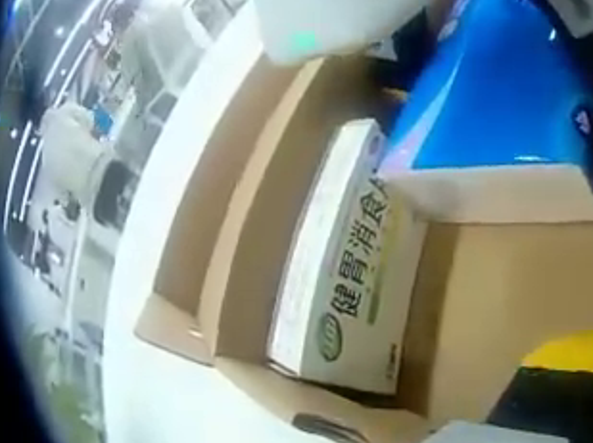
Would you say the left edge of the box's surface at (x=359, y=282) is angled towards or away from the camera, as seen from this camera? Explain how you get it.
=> Normal (right, down, forward): (0.58, 0.07, -0.81)
Result: Towards
